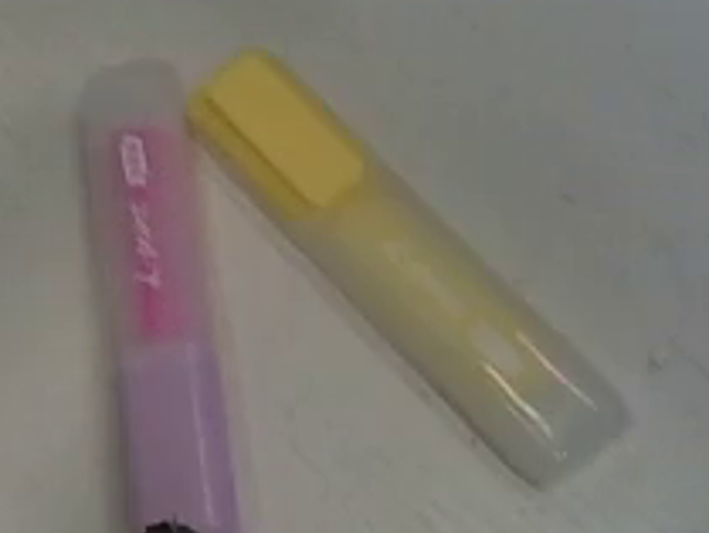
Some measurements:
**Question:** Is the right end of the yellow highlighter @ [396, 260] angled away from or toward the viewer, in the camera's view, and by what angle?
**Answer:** Toward the viewer by 10°.

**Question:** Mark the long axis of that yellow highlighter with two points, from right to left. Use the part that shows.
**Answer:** [592, 455] and [212, 79]

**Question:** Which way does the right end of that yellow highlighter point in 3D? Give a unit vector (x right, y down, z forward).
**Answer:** (0.67, 0.71, -0.19)

